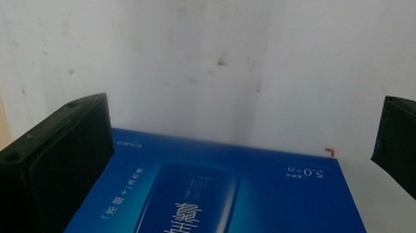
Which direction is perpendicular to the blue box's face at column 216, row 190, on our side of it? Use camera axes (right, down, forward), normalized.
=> [0.06, -0.89, -0.45]
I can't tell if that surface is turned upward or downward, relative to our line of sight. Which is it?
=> upward
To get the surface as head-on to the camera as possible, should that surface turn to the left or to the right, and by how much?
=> turn it 6 degrees to the left
